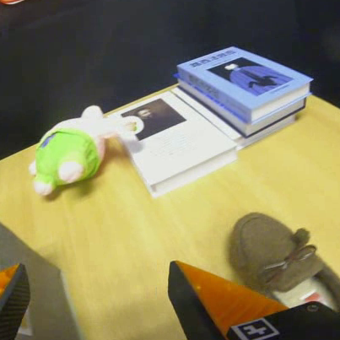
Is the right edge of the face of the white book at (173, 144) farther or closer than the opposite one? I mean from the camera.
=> closer
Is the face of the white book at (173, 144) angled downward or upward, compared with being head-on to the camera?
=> up
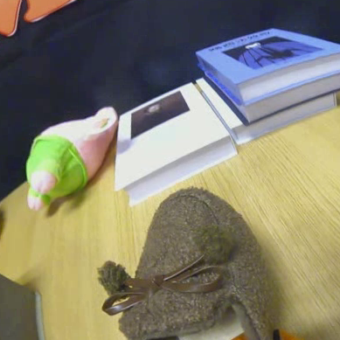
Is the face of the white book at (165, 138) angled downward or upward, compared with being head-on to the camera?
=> up
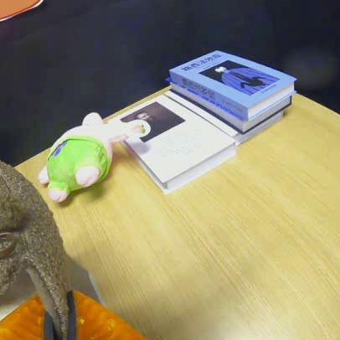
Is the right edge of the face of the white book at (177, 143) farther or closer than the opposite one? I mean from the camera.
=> closer
